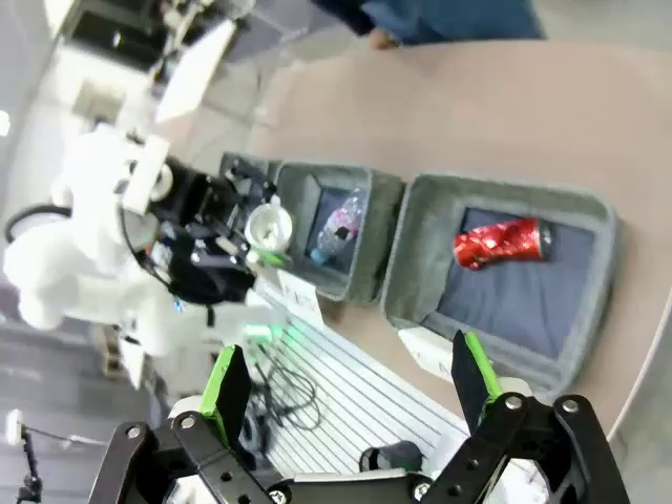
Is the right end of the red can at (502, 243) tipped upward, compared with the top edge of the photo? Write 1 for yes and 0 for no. 1
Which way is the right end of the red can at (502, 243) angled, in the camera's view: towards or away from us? towards us
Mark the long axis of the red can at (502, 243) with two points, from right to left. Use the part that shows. (550, 234) and (453, 252)
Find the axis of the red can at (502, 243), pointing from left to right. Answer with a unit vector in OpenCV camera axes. x=0.62, y=-0.15, z=-0.77
